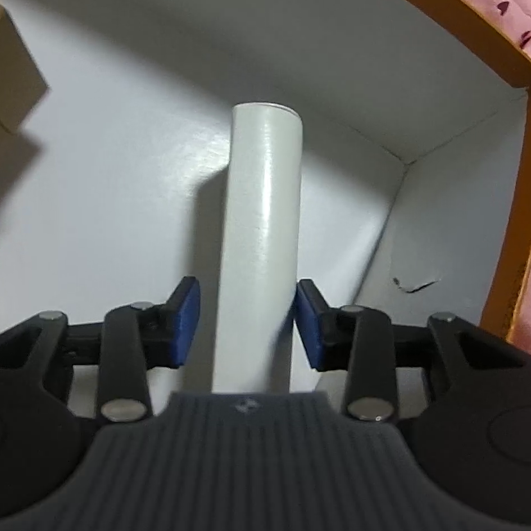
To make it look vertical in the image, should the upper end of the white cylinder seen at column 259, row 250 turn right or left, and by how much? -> Turn it 5 degrees left.
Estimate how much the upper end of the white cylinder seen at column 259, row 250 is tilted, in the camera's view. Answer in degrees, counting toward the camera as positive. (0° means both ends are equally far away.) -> -13
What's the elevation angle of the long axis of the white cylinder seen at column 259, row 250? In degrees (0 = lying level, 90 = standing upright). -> 2 degrees.
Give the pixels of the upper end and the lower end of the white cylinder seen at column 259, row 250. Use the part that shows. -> column 271, row 103 and column 246, row 395
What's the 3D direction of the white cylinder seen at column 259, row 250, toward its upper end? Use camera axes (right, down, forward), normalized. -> [0.08, -0.98, 0.17]
